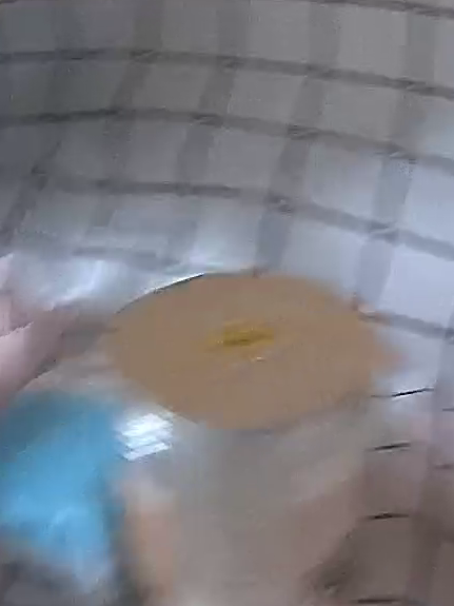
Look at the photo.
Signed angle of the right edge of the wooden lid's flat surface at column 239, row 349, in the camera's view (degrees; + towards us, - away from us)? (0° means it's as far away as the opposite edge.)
4

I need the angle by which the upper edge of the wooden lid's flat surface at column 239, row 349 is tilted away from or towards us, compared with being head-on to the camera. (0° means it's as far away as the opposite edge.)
53° away from us

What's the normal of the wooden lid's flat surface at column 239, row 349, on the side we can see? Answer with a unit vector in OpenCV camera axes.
x=-0.05, y=-0.83, z=-0.55

